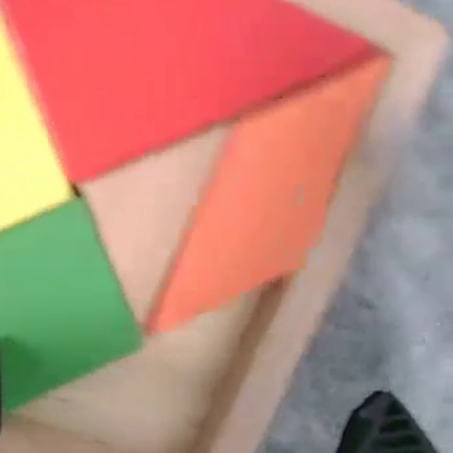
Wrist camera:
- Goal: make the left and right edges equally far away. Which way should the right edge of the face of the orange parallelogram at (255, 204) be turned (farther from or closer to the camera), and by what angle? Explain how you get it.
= Normal (right, down, forward): [0.39, 0.08, -0.92]
Result: turn it closer to the camera by 25°
